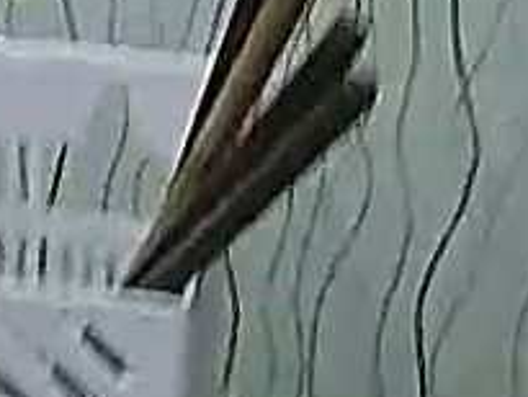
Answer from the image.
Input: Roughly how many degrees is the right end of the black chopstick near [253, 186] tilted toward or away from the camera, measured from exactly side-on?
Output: 50° toward the camera
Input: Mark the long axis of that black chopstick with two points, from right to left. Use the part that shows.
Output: [367, 73] and [137, 298]
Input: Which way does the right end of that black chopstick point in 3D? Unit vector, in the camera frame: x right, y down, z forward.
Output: x=0.47, y=-0.44, z=-0.76
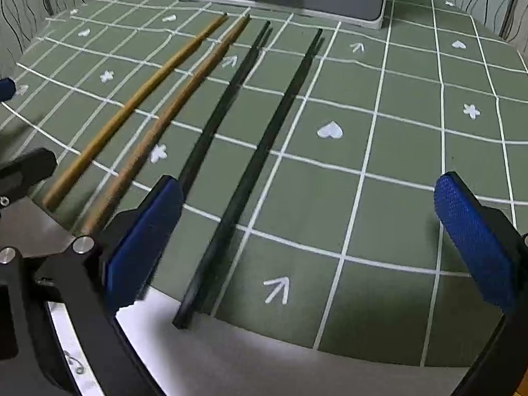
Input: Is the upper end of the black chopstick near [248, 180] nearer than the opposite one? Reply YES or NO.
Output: NO
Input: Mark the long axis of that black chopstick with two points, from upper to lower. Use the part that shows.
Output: [322, 29] and [179, 328]
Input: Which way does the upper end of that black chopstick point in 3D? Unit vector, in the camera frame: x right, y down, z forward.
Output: x=0.36, y=-0.84, z=0.41
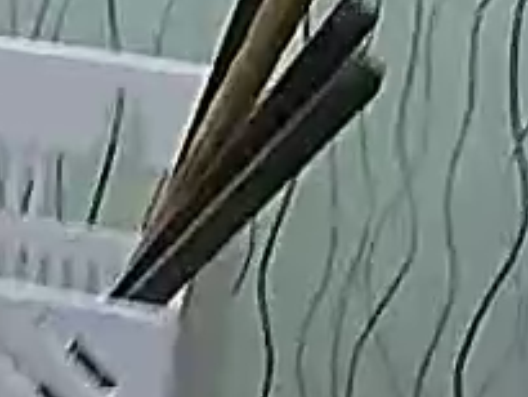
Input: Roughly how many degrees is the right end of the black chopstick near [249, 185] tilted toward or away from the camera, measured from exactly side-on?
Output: 52° toward the camera
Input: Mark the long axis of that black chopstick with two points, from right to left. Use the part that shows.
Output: [375, 66] and [124, 305]
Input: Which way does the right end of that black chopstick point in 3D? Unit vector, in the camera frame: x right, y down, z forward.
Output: x=0.46, y=-0.42, z=-0.78
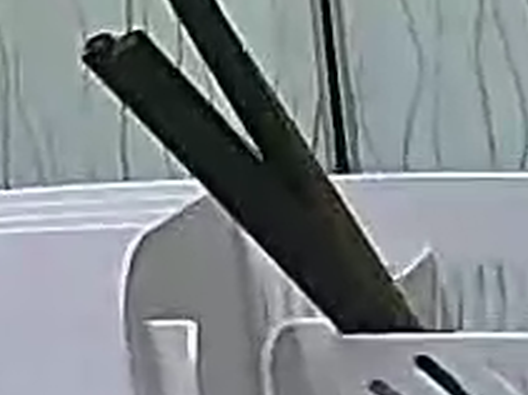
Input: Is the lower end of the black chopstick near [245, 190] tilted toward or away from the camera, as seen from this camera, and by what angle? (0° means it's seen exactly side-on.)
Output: 22° away from the camera
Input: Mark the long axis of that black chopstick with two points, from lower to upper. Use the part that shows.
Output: [390, 351] and [98, 32]
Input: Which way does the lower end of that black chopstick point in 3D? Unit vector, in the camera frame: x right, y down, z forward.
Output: x=0.62, y=0.69, z=0.37
